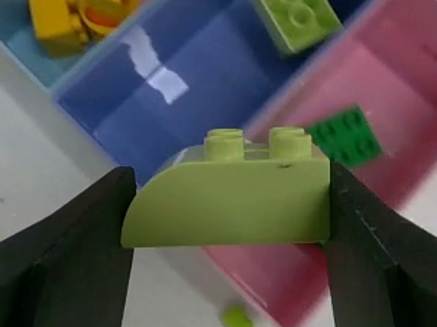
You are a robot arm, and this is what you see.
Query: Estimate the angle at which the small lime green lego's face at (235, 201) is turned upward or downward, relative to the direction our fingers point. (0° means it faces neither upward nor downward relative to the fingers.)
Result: Up by 44 degrees.
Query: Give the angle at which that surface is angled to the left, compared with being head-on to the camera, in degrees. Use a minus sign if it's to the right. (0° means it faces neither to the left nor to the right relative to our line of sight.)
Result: -1
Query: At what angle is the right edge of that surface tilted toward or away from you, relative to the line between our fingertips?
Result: Away by 3 degrees.
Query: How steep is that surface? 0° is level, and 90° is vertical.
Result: 21 degrees.
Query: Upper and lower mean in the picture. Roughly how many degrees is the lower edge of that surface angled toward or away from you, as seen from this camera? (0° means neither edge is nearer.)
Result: Away by 15 degrees.
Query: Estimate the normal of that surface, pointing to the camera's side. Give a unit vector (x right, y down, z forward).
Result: (0.00, 0.20, -0.98)
